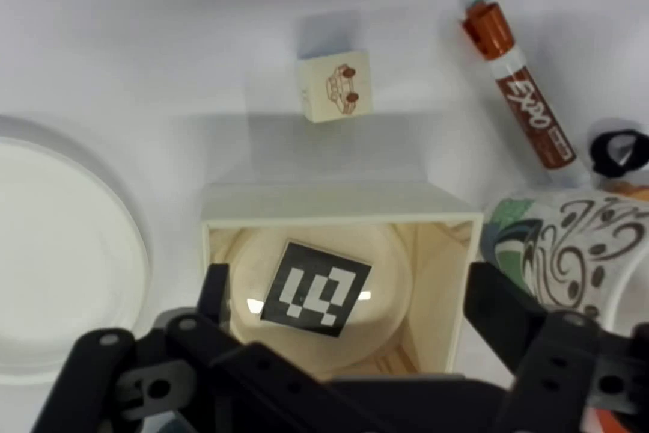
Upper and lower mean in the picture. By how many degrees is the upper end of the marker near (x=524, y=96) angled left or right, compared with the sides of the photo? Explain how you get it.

Ends: upper (x=473, y=1); lower (x=575, y=192)
Result: 28° left

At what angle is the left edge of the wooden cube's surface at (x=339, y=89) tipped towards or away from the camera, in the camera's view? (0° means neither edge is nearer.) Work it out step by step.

Normal (right, down, forward): x=0.20, y=0.26, z=-0.94
Result: 14° towards the camera

